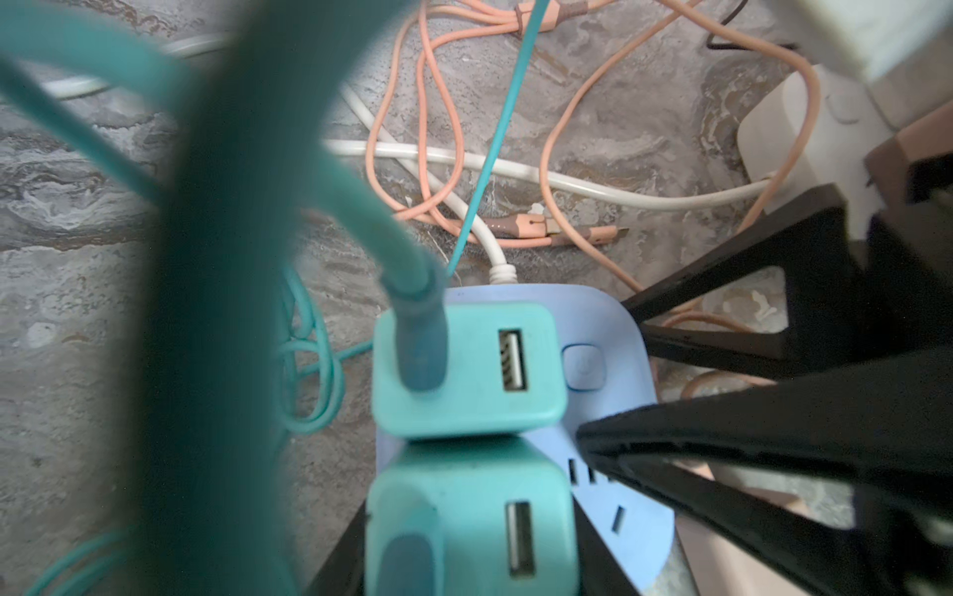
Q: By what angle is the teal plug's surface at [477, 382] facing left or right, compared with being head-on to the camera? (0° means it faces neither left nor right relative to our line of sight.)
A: Right by 5 degrees.
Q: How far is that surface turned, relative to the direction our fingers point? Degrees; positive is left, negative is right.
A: -4
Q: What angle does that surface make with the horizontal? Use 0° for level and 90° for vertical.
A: 3 degrees.
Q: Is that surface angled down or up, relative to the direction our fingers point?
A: Up.
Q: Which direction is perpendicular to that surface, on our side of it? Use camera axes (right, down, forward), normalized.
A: x=0.08, y=-0.32, z=-0.94
